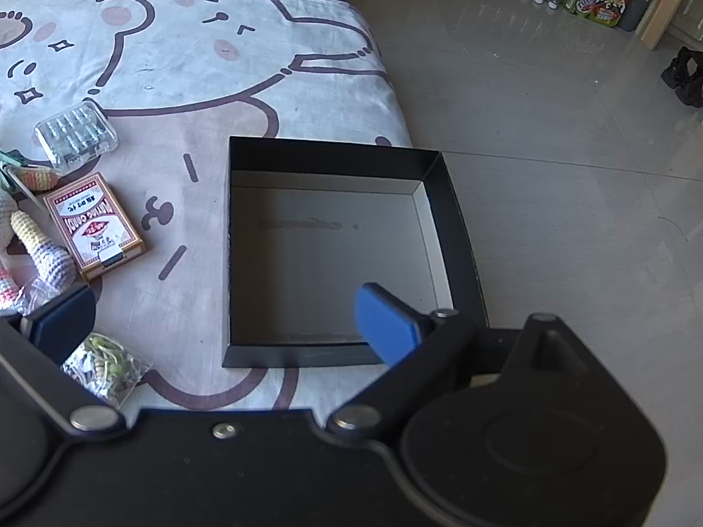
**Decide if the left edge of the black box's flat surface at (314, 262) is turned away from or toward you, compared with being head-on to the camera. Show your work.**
Normal (right, down, forward): x=0.27, y=-0.41, z=-0.87
Result: Toward

